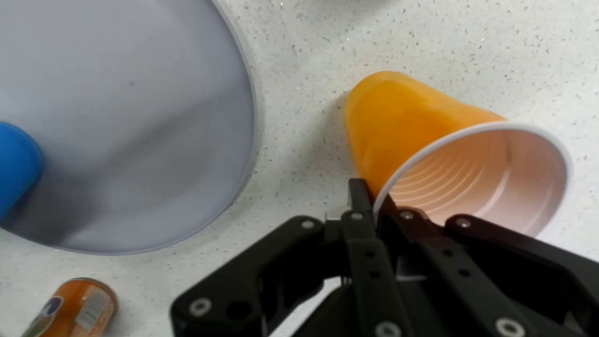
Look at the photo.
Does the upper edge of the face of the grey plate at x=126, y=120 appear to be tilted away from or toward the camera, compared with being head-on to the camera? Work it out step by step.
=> Normal (right, down, forward): x=0.02, y=0.42, z=-0.91
Result: toward
